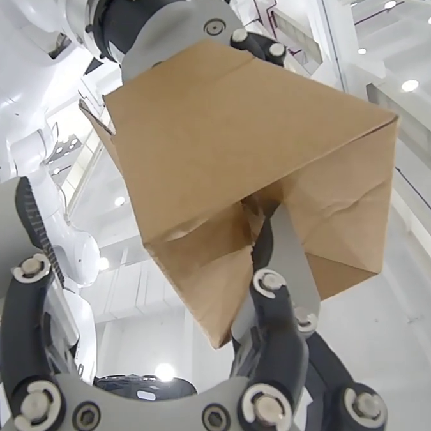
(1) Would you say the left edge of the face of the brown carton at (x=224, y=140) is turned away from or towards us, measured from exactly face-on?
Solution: Away.
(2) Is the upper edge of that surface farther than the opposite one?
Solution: Yep.
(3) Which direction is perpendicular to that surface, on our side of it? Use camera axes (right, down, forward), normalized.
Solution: [-0.20, -0.60, -0.77]
